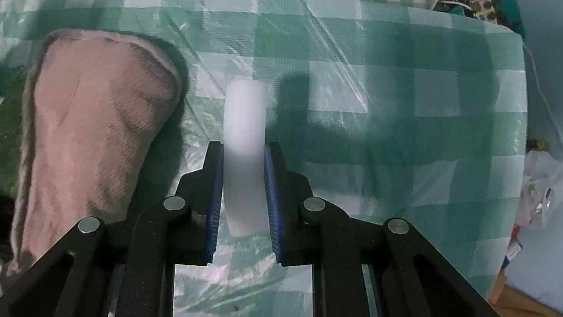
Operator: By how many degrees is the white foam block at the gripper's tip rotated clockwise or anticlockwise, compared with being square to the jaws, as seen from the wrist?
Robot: 2 degrees anticlockwise.
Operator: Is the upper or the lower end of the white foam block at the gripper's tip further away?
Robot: Lower.
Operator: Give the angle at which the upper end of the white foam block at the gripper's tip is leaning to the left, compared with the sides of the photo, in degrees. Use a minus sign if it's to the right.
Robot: 2
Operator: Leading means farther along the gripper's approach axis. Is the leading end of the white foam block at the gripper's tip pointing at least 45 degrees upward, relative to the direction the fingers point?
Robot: Yes.
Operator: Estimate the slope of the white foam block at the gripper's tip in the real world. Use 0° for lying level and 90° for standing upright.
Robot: 7 degrees.
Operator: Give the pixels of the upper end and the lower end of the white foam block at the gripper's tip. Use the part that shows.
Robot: (242, 78) and (247, 247)
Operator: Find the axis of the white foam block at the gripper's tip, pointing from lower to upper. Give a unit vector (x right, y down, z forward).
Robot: [-0.03, -0.99, -0.16]
